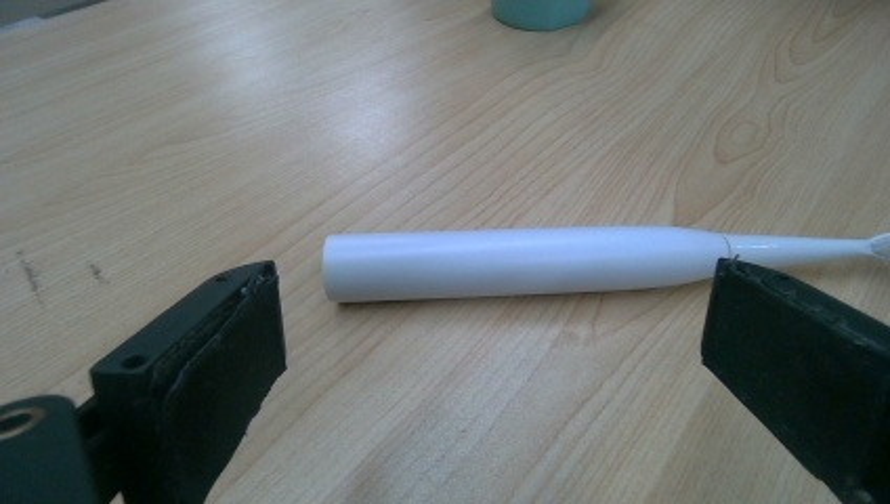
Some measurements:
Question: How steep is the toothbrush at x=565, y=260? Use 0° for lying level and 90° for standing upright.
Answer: 0 deg

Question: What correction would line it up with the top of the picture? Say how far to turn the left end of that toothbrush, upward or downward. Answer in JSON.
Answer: {"turn": "up", "degrees": 3}

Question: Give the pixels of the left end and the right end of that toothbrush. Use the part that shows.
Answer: x=323, y=272 and x=889, y=245

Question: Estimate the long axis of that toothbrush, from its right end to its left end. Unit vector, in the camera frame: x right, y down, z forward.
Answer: [-1.00, 0.05, 0.01]

